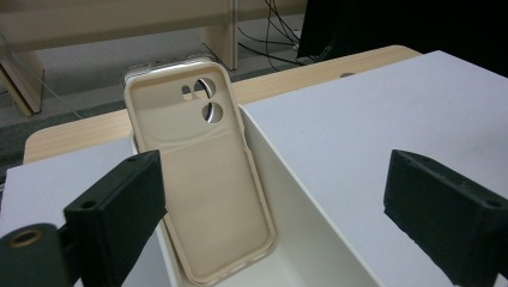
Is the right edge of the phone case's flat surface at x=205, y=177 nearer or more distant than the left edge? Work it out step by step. Normal (right, down, forward): (0.37, -0.02, -0.93)
Result: More distant
